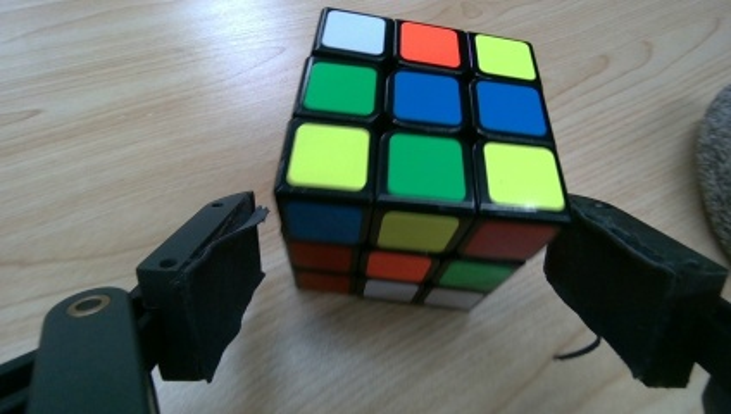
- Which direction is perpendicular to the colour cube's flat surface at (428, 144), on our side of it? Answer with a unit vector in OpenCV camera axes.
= [0.08, -0.47, -0.88]
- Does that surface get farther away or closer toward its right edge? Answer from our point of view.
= farther away
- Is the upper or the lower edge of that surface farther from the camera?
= upper
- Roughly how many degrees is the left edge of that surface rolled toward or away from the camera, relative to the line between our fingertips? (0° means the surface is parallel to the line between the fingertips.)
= 5° toward
